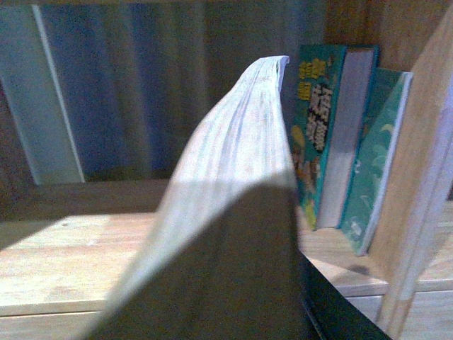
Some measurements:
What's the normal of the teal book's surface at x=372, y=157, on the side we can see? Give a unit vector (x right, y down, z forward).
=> [-1.00, 0.05, -0.04]
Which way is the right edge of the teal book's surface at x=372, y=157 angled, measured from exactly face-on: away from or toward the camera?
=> Toward the camera.
